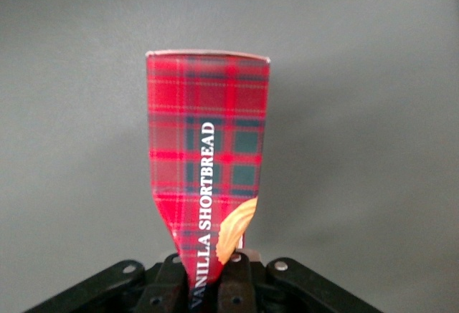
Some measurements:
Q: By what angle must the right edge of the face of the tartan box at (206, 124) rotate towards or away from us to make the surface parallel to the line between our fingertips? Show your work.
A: Normal (right, down, forward): [0.13, 0.32, -0.94]
Line between the fingertips: [1.00, -0.01, 0.00]
Result: Turn it 7 degrees towards us.
